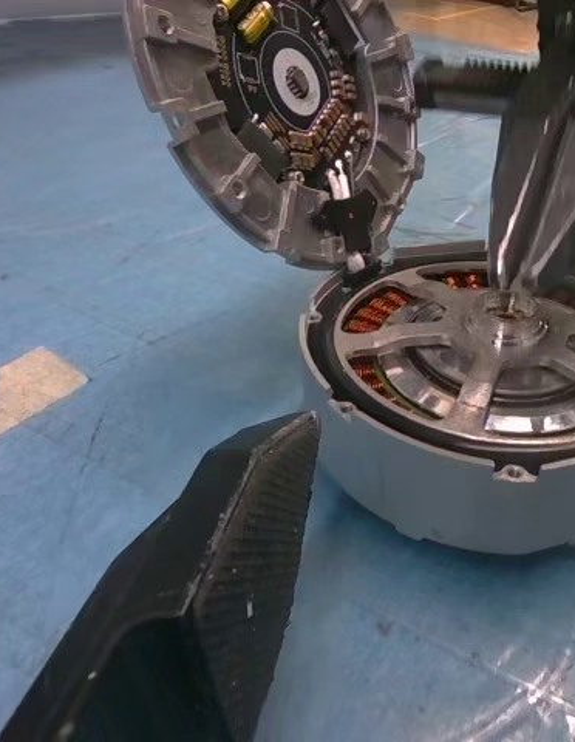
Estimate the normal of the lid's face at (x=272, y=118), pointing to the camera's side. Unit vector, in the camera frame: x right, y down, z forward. [0.70, 0.01, -0.72]
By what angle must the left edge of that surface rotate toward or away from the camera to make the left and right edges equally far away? Turn it away from the camera by 45 degrees.
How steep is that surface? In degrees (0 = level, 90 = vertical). 68 degrees.
